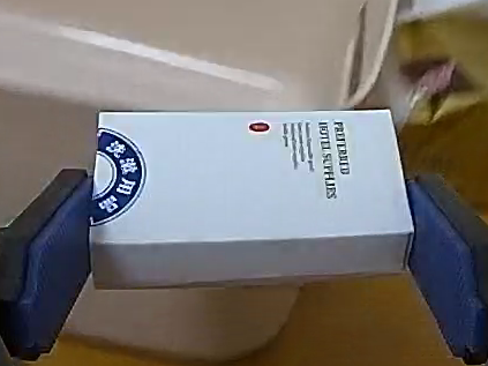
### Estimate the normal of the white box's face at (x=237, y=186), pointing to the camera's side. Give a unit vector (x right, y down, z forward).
x=0.02, y=-0.56, z=-0.83

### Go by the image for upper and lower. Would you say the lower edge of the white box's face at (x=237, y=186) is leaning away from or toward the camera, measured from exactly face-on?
Toward.

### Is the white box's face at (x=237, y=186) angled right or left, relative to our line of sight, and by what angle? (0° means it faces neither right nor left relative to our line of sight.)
Right by 1°.

